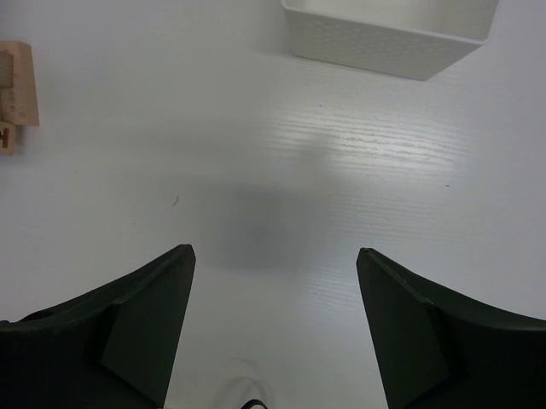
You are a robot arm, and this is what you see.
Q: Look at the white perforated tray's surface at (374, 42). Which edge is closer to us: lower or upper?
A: The upper edge
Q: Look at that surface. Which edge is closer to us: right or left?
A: The right edge
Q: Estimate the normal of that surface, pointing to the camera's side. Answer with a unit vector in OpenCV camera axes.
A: x=-0.19, y=0.97, z=0.17
